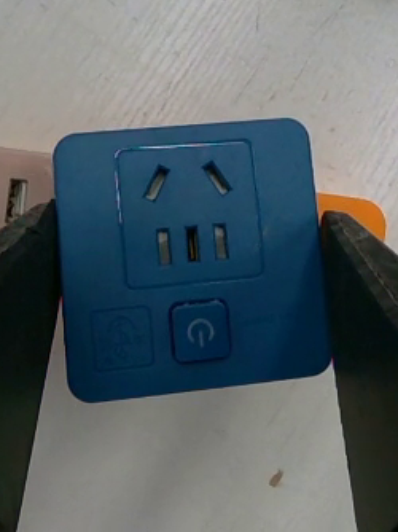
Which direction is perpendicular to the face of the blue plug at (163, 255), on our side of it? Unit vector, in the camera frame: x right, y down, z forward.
(0.05, -0.05, -1.00)
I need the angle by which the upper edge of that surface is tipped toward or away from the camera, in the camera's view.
4° away
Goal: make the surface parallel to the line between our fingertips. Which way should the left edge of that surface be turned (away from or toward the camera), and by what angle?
turn it 5° away from the camera
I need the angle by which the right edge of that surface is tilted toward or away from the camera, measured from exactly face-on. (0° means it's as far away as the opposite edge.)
0°
